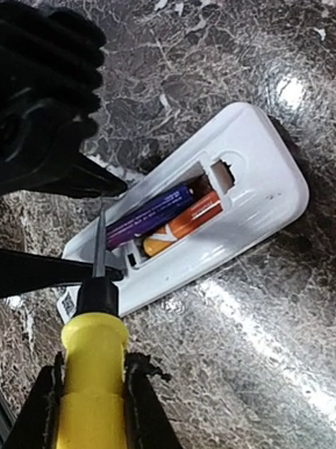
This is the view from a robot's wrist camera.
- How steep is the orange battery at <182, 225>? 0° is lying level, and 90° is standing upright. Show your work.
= Ends: right <220, 199>; left <144, 251>
Axis, left to right (right, down, forward): x=0.68, y=-0.47, z=-0.57
Up: x=-0.60, y=0.00, z=-0.80
Result: 3°
